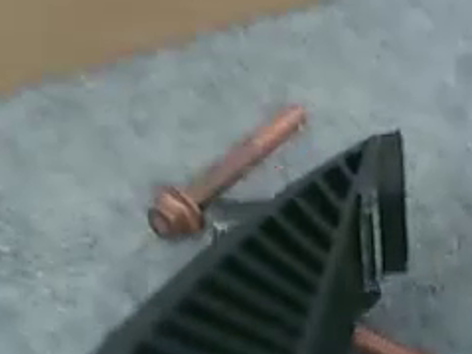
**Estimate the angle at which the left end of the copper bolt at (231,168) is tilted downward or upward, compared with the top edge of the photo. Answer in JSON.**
{"direction": "down", "degrees": 39}

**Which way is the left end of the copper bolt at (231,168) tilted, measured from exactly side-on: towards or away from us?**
Towards

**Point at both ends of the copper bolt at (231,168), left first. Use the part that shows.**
(154,231) and (303,108)

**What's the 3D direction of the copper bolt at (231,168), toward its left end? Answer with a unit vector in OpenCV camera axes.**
[-0.61, 0.52, -0.60]

